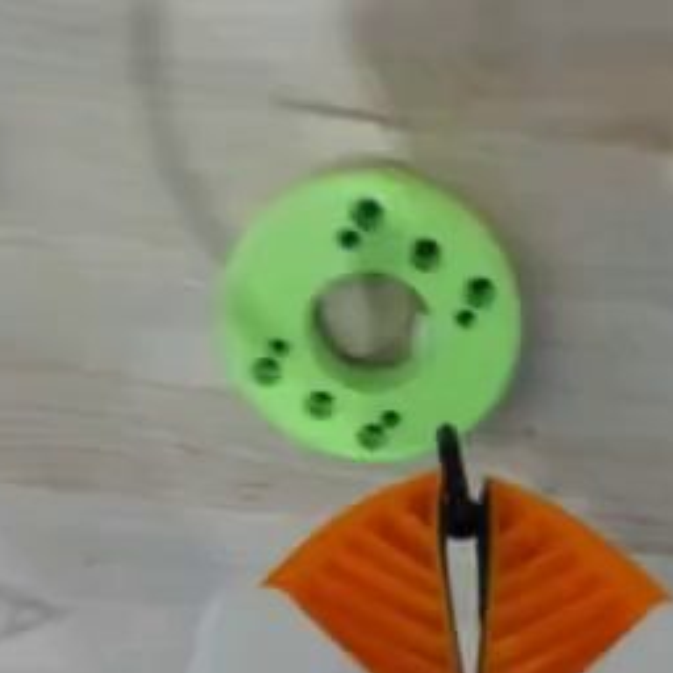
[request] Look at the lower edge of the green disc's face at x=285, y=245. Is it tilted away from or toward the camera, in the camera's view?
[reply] Away.
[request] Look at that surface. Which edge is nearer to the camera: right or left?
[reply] Right.
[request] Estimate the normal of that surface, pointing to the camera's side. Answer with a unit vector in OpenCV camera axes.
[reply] x=-0.10, y=0.38, z=-0.92
